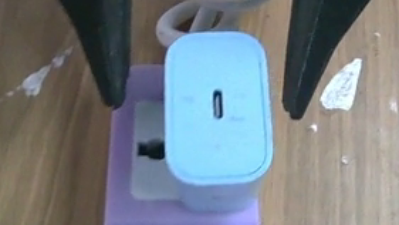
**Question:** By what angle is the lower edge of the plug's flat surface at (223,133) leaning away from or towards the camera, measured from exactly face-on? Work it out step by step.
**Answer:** Normal (right, down, forward): (-0.02, -0.31, -0.95)
Result: 16° towards.

